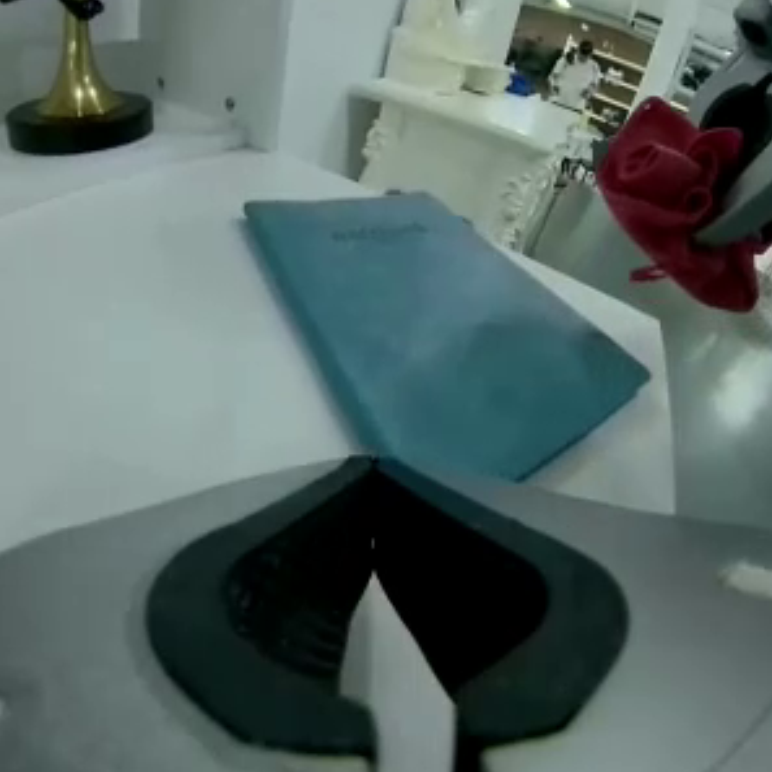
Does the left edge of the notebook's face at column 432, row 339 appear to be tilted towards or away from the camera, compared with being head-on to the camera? Towards
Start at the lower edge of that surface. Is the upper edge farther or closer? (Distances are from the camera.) Farther
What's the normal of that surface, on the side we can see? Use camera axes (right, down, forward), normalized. x=0.21, y=-0.62, z=-0.76
